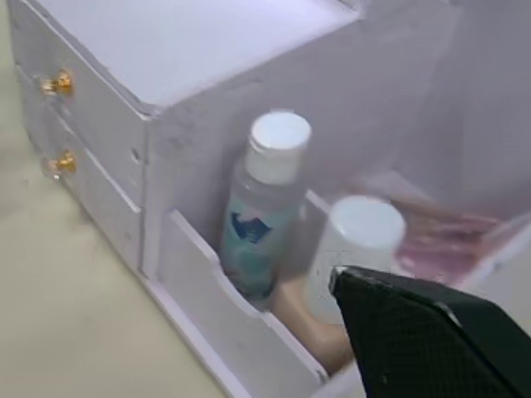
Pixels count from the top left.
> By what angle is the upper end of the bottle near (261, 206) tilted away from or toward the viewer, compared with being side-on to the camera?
Toward the viewer by 39 deg.
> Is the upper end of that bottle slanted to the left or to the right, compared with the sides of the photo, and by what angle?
To the right by 12 deg.
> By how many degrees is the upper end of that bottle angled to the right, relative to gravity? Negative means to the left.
-3
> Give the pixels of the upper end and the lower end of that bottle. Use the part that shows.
(282, 111) and (241, 299)
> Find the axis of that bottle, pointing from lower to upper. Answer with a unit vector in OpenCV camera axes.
[0.16, -0.78, -0.60]
